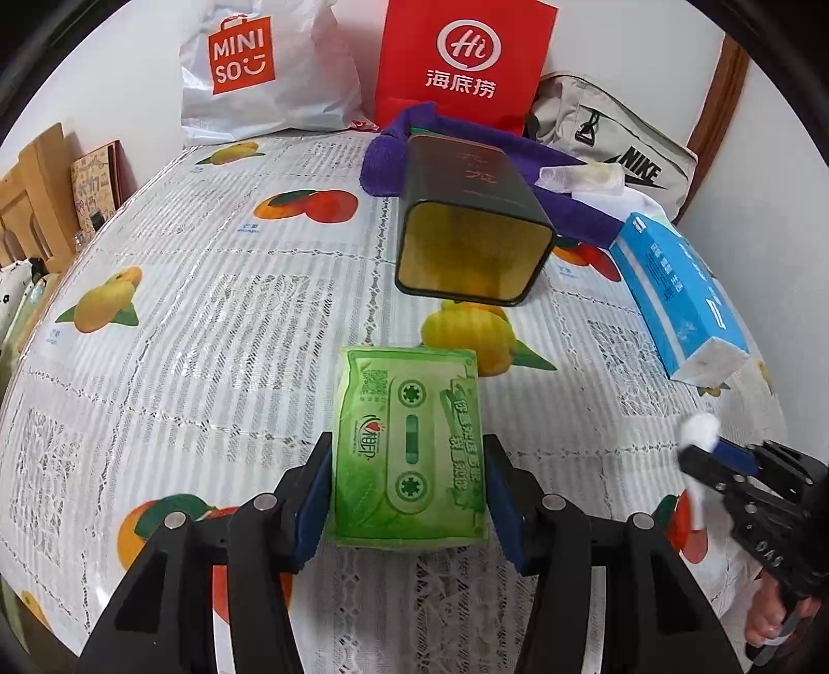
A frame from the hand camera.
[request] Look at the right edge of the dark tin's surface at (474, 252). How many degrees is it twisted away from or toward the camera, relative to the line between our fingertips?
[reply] Toward the camera by 1 degree
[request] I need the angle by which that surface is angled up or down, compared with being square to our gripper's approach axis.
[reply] Down by 41 degrees
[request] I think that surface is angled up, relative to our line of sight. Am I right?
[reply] No
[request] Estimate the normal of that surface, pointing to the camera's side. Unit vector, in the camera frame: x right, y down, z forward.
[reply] [0.00, 0.79, -0.62]
